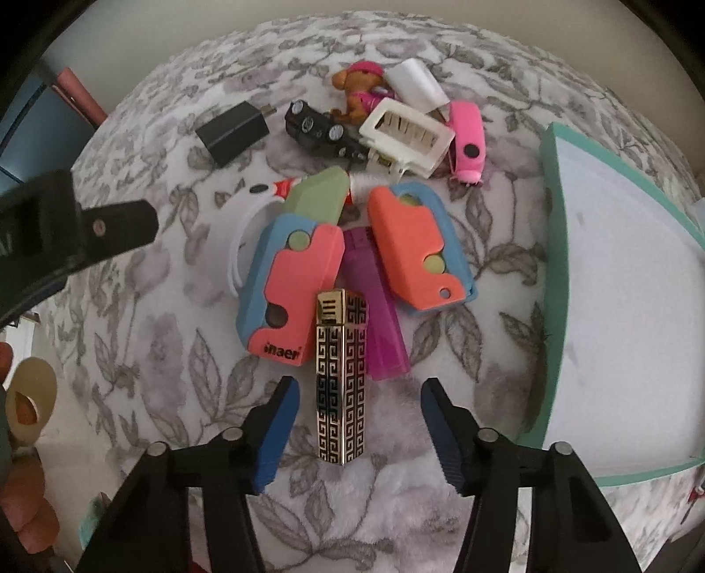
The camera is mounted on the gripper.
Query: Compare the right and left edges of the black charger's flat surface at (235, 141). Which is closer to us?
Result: the left edge
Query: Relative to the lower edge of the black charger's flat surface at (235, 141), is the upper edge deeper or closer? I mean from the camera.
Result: closer
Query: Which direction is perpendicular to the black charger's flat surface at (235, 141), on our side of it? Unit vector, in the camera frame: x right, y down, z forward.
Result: (0.63, 0.70, -0.33)
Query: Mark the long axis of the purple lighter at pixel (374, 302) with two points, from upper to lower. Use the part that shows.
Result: (352, 228) and (396, 377)
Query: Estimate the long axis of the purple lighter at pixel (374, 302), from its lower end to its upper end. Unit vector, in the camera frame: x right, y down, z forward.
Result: (-0.26, -0.92, 0.28)
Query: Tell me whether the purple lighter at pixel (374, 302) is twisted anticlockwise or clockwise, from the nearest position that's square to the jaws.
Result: anticlockwise
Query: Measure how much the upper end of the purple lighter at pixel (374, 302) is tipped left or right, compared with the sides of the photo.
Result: left by 17°
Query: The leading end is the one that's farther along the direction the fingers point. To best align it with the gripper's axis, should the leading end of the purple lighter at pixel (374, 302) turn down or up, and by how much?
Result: turn it down by 64°
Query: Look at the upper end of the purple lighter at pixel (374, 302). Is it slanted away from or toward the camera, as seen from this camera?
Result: away from the camera
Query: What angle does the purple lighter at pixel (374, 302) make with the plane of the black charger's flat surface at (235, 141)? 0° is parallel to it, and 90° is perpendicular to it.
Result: 65°
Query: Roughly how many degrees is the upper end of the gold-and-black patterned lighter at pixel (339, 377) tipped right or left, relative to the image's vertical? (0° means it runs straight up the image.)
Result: left by 1°
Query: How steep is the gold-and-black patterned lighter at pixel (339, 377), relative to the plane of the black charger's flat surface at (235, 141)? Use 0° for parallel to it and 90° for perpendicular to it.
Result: 50°
